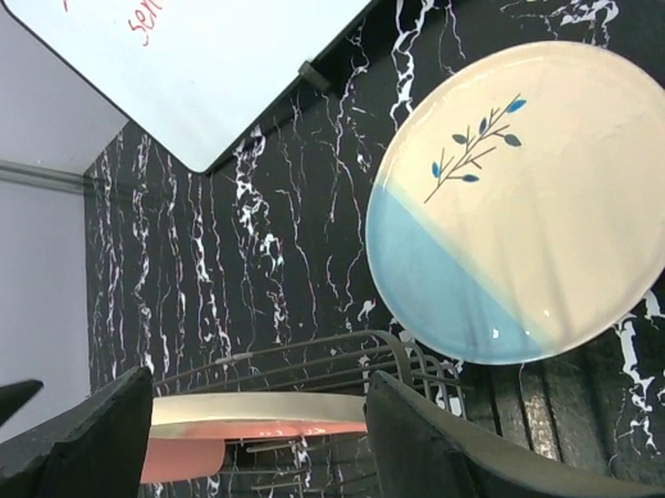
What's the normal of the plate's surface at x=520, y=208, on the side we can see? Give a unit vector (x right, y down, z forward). [-0.65, -0.12, -0.75]
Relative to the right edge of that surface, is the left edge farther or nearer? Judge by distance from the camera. Farther
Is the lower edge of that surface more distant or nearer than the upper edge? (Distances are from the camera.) Nearer
